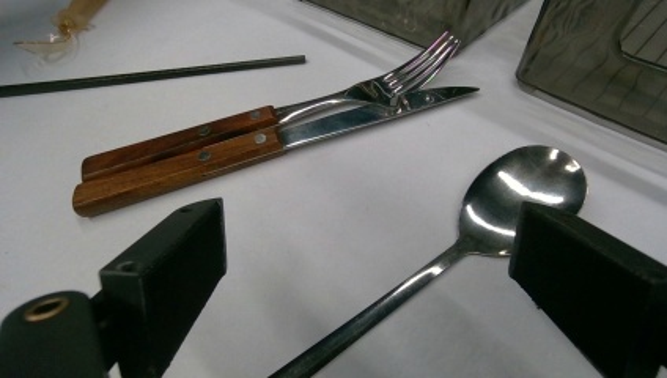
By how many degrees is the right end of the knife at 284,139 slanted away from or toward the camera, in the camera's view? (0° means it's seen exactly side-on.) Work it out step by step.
Ends: right 476,84; left 70,202
Axis, left to right (right, down, forward): x=0.94, y=-0.30, z=0.17
Result: Away by 6 degrees
